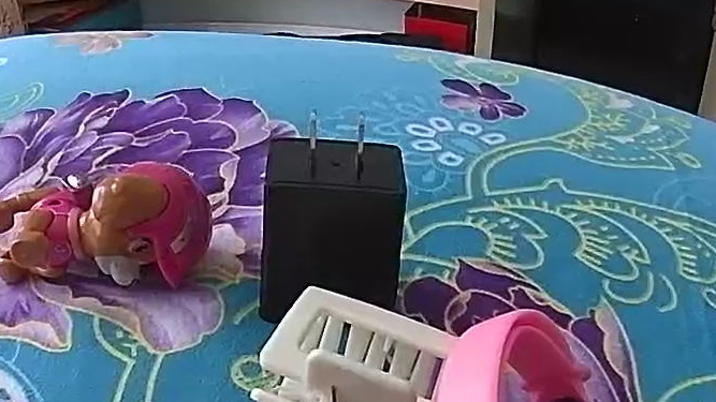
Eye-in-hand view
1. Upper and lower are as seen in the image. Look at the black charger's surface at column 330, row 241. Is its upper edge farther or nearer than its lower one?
Nearer.
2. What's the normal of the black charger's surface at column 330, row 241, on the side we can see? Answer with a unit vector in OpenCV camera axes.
x=0.01, y=0.50, z=-0.87
